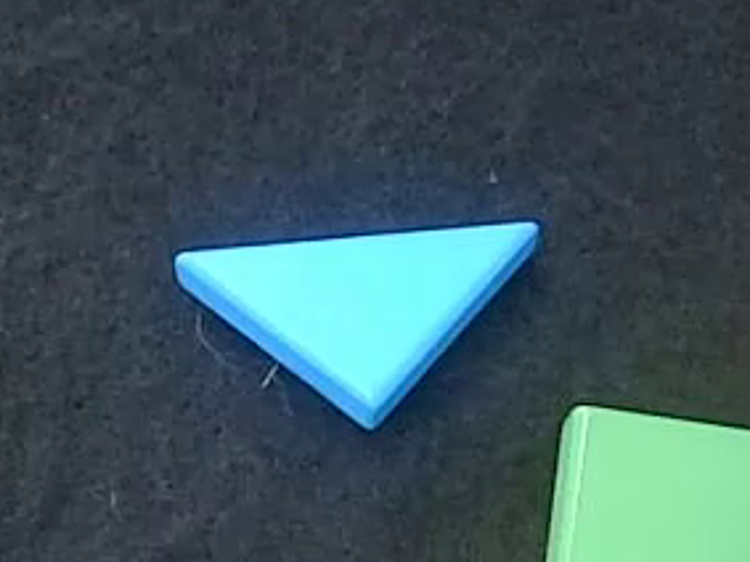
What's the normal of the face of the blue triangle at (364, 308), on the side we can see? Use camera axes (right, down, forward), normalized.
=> x=-0.01, y=-0.47, z=-0.88
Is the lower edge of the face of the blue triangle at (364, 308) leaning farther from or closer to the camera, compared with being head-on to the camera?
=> closer to the camera
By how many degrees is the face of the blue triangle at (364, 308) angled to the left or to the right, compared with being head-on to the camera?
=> to the left by 1°
